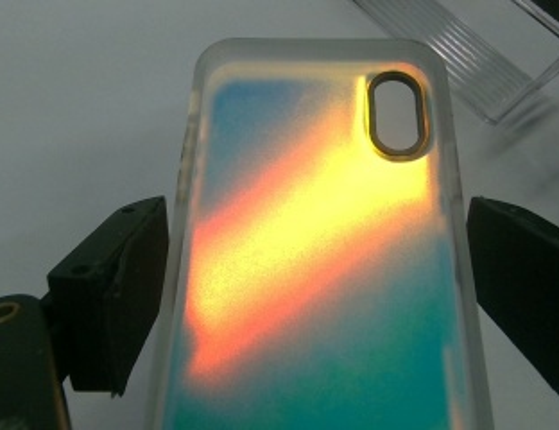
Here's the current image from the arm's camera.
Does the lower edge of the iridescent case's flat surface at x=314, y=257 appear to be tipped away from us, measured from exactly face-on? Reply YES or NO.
NO

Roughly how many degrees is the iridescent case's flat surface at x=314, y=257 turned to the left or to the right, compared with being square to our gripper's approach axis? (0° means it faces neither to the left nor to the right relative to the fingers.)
2 deg left

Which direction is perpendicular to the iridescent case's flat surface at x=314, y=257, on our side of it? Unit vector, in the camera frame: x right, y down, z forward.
[-0.02, -0.26, -0.97]

